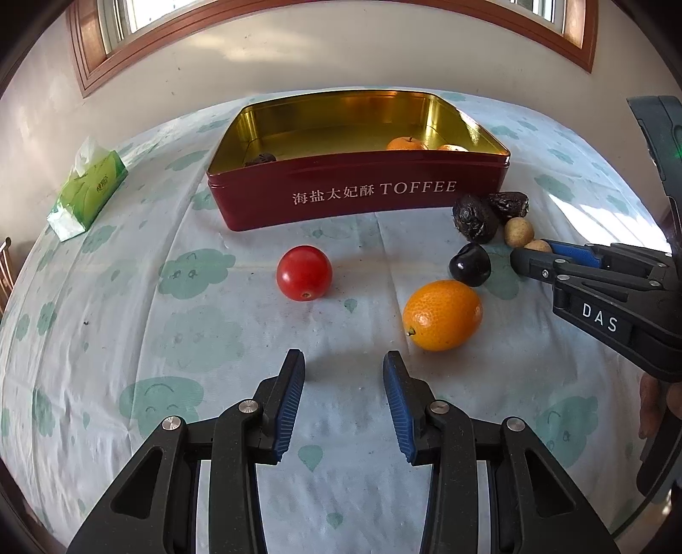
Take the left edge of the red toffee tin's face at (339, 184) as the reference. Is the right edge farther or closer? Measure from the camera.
Farther
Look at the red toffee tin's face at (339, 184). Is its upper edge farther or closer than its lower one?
Closer
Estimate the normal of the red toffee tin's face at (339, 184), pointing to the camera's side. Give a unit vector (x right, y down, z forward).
[0.13, 0.79, -0.60]
